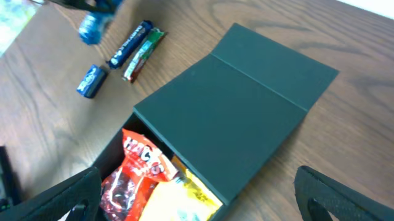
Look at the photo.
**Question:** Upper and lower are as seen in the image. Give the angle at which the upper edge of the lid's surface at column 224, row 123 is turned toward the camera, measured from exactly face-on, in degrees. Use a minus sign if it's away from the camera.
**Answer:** -31

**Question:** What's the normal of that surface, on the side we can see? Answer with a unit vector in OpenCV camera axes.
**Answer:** [-0.04, -0.57, -0.82]

